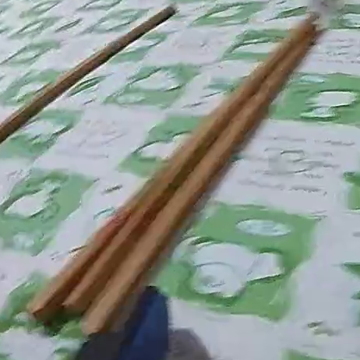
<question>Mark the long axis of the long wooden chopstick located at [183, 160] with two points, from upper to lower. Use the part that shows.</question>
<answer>[313, 19] and [62, 307]</answer>
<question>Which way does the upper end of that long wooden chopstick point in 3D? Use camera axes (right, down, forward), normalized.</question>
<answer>[0.53, -0.62, 0.58]</answer>
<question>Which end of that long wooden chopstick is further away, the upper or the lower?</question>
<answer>the upper end</answer>
